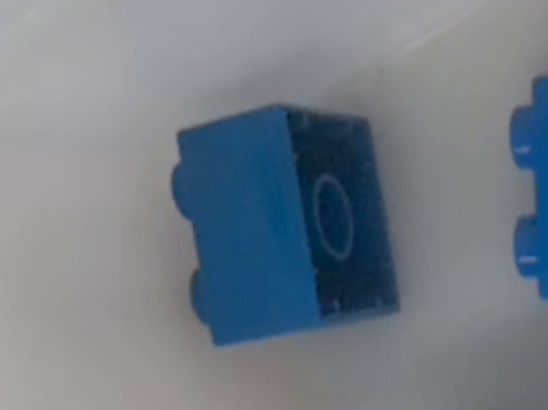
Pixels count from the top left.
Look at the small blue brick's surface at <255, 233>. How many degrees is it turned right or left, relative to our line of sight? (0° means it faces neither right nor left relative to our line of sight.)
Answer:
28° left.
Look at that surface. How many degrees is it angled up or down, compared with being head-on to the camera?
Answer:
1° down.
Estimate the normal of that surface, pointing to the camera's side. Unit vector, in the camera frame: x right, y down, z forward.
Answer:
[-0.45, -0.01, -0.89]
